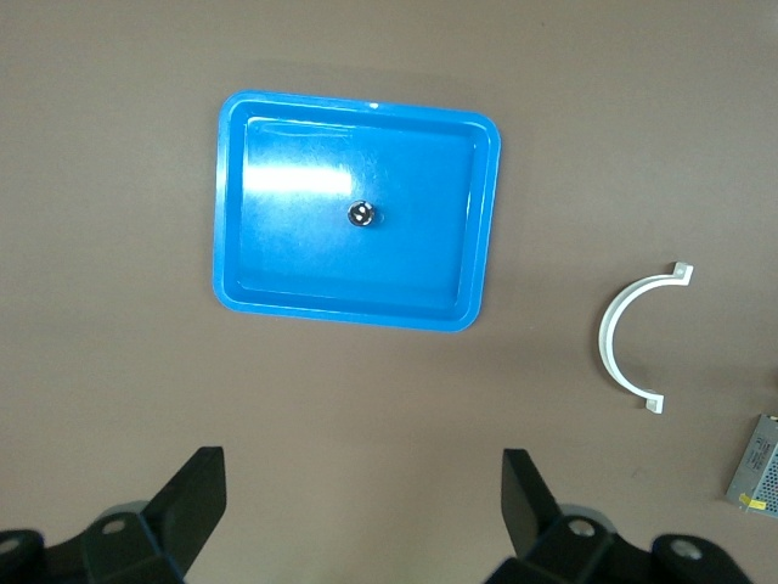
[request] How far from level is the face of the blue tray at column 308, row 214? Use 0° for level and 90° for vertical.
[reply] 0°
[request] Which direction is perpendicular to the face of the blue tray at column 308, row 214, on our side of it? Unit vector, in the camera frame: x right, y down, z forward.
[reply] x=0.00, y=0.16, z=-0.99
